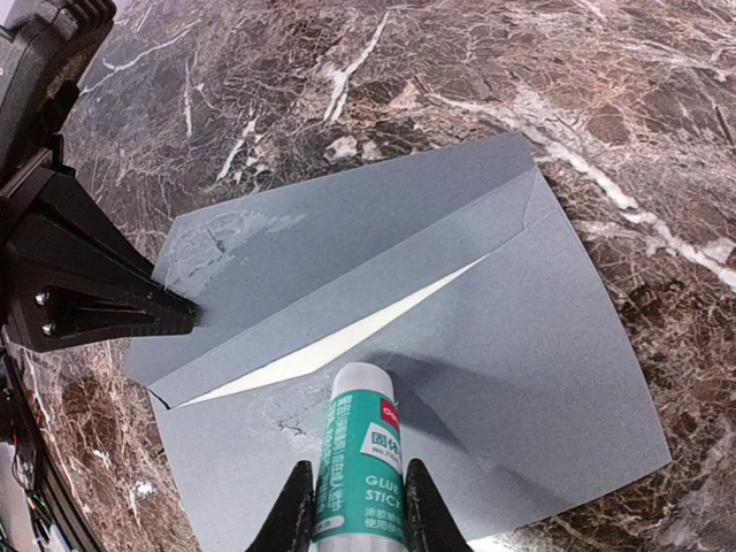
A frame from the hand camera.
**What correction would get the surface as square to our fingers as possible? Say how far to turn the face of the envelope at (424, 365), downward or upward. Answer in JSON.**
{"turn": "down", "degrees": 36}

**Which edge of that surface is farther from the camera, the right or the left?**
the left edge

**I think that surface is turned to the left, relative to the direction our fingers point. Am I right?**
yes

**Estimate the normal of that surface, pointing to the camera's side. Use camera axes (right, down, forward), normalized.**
x=-0.42, y=-0.16, z=-0.89

